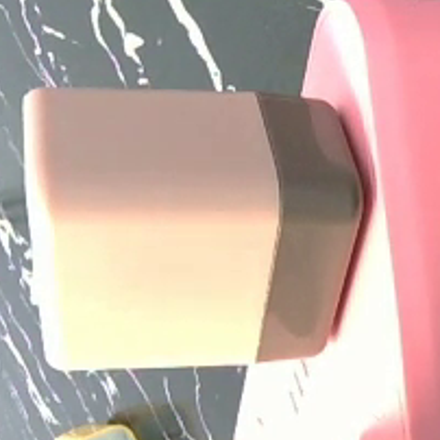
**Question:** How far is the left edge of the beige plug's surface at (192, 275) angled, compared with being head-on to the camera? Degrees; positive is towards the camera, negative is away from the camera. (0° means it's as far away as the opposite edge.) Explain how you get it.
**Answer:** Normal (right, down, forward): [0.11, 0.64, -0.76]
Result: 7

